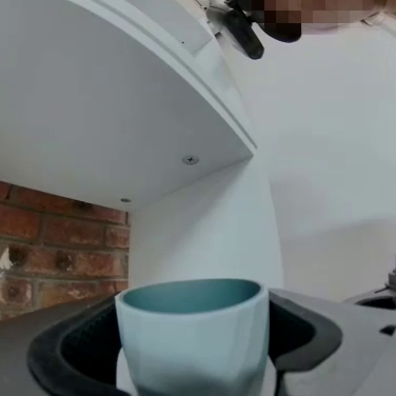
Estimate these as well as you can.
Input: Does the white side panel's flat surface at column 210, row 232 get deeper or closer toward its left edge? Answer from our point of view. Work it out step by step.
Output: Normal (right, down, forward): (-0.63, -0.24, -0.74)
Result: deeper
